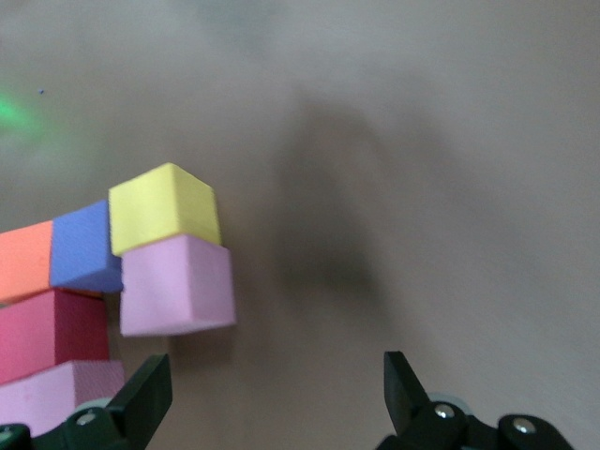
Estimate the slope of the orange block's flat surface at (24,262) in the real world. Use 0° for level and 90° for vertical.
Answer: 7°
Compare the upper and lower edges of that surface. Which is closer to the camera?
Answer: the lower edge
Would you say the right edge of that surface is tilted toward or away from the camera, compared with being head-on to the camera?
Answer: toward the camera
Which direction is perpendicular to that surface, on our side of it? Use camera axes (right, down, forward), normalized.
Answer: (-0.25, -0.35, -0.90)
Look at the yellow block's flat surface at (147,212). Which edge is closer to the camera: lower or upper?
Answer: the lower edge
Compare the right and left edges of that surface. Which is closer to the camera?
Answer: the right edge
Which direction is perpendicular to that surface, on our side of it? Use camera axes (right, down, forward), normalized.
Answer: (-0.33, -0.29, -0.90)
